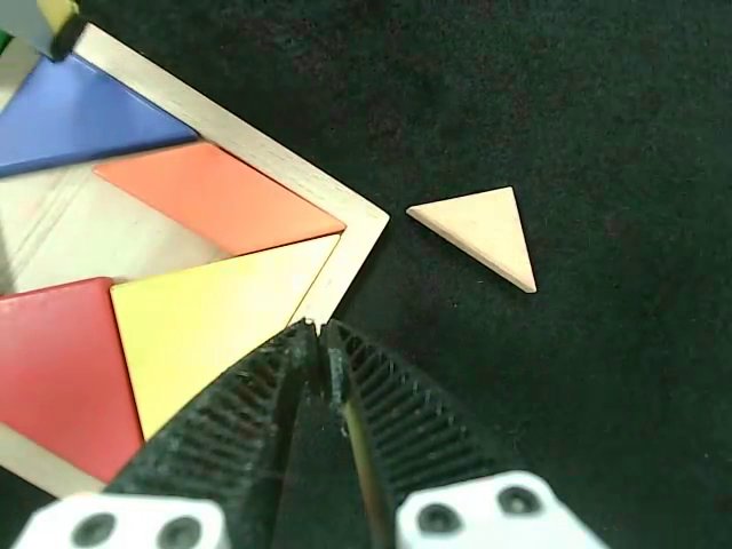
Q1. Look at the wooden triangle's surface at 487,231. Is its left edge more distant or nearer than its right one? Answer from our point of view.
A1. nearer

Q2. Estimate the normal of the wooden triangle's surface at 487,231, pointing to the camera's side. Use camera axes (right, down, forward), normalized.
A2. [0.09, 0.01, -1.00]

